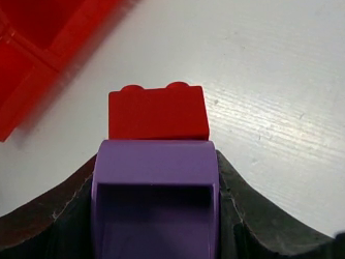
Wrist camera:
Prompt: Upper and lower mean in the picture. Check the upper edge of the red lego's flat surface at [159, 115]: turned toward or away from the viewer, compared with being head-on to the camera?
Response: Away.

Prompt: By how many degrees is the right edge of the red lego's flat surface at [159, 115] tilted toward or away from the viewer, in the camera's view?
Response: Toward by 3°.

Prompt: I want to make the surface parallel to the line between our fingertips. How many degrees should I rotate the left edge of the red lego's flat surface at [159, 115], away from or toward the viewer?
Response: 0°.

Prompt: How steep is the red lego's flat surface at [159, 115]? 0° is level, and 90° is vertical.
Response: 34°.

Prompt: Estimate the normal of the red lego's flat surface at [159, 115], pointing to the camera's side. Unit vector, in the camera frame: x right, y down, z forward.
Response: [-0.02, -0.51, -0.86]

